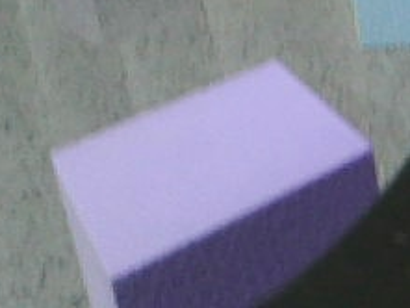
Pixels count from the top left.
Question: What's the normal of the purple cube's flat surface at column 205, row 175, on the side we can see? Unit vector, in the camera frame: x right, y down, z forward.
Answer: (-0.23, -0.82, -0.52)

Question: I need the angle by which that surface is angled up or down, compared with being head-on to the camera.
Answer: 56 degrees up

